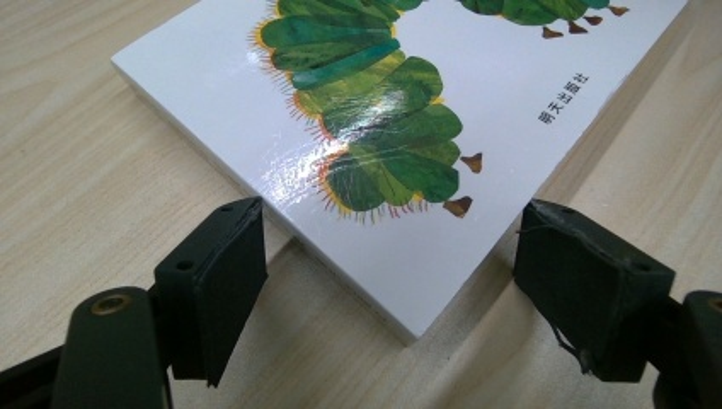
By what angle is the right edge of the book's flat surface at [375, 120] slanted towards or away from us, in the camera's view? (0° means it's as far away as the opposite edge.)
away by 4 deg

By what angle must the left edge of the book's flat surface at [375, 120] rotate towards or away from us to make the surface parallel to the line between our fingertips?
turn it away from us by 2 deg

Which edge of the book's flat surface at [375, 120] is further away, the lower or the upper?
upper

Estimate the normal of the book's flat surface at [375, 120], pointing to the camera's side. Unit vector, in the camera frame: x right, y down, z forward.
(0.03, -0.39, -0.92)

